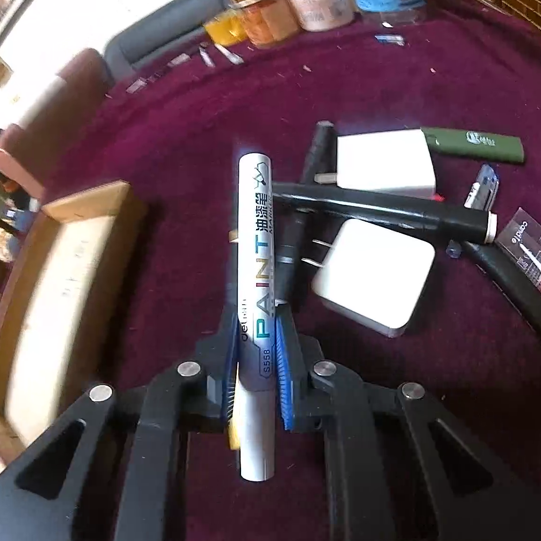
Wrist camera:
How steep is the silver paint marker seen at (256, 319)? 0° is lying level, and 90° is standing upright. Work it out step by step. Ends: upper (257, 153); lower (254, 481)
Axis, lower to upper (right, down, forward): x=0.00, y=-0.98, z=0.21
Up: x=-0.36, y=-0.40, z=-0.84
Result: 12°
